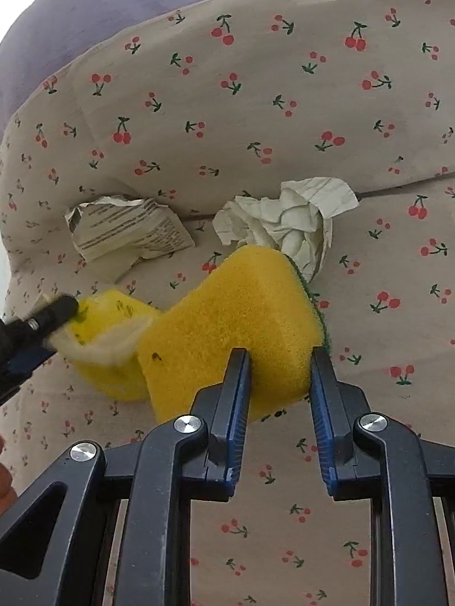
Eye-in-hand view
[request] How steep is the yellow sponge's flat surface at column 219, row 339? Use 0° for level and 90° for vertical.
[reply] 20 degrees
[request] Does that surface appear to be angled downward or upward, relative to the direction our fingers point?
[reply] up
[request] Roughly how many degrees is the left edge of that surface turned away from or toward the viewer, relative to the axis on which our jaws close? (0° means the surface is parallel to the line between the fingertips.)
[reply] away by 32 degrees
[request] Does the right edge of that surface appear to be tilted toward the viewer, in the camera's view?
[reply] yep
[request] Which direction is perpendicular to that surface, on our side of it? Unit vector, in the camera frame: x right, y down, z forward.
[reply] x=-0.65, y=-0.07, z=-0.75
